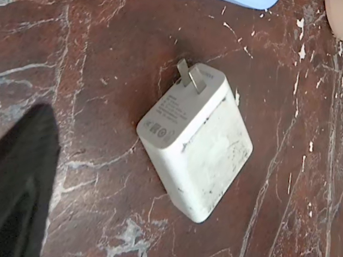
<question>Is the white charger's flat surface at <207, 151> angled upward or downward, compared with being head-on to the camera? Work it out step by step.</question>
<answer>Normal (right, down, forward): x=0.61, y=0.35, z=-0.71
Result: downward</answer>
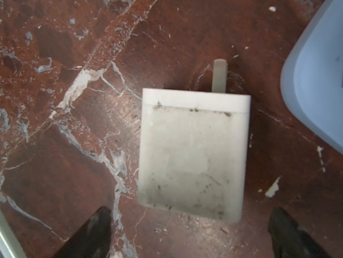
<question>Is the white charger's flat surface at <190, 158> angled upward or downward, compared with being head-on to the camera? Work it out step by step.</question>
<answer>Normal (right, down, forward): x=-0.28, y=0.16, z=-0.95
Result: downward</answer>
